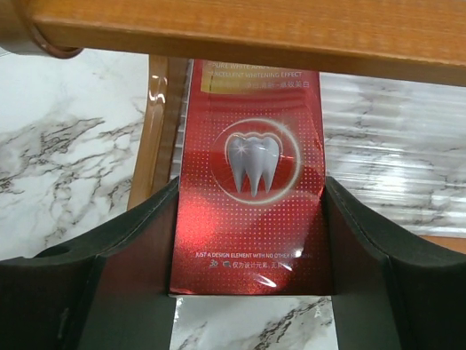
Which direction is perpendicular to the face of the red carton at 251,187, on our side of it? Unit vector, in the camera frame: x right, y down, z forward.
x=-0.01, y=-0.29, z=-0.96
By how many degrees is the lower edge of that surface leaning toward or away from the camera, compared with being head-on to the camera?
toward the camera by 15°
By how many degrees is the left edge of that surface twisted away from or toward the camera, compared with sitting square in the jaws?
toward the camera by 6°
